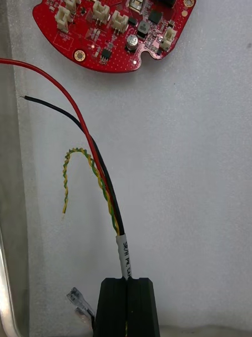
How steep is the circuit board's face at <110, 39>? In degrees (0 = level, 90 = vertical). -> 5°
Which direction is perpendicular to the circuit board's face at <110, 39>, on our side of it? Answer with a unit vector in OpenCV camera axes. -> [0.04, 0.14, -0.99]
